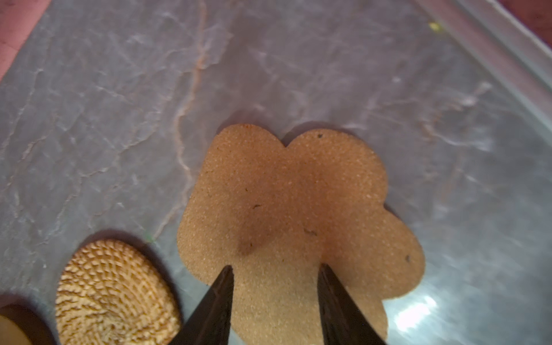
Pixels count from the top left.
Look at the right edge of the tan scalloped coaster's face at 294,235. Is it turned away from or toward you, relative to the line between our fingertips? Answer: toward
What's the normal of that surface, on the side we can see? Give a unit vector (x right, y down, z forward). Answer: (-0.22, 0.02, -0.98)
